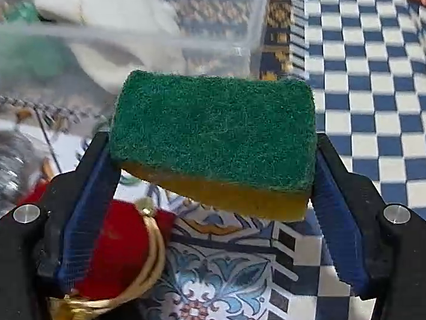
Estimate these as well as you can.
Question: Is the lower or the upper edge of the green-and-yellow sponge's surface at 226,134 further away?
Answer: upper

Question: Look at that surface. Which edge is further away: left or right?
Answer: left

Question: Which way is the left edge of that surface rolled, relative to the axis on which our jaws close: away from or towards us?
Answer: away

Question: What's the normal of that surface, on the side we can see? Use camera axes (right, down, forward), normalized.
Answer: (-0.17, -0.31, -0.93)

